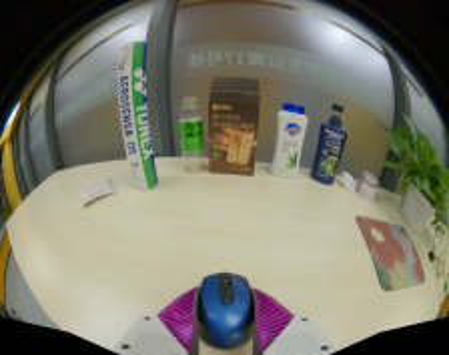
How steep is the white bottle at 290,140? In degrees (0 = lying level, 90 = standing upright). 89 degrees
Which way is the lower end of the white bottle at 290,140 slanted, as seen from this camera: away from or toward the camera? Away
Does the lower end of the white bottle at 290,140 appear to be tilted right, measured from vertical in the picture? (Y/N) N
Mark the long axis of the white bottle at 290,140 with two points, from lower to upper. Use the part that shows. 282,177 and 295,105
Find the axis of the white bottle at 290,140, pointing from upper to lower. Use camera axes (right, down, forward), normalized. (-0.03, 0.89, 0.45)
